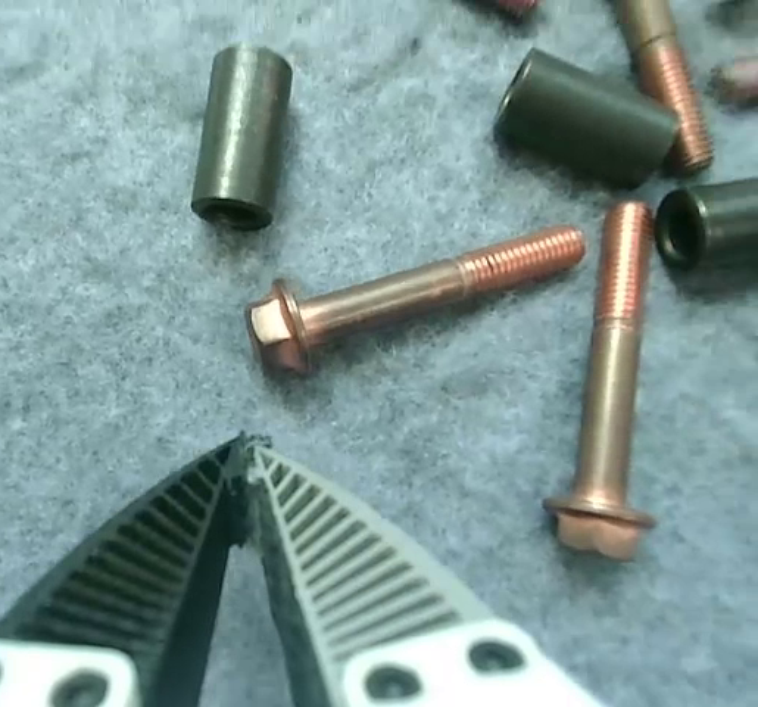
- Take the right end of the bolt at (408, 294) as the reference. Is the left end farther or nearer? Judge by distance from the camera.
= Nearer.
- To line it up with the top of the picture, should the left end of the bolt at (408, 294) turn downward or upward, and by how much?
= Turn it up by 17°.
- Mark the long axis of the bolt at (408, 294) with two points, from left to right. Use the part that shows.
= (250, 341) and (584, 241)
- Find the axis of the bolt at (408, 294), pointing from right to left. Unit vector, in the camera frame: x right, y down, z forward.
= [-0.91, 0.29, -0.30]
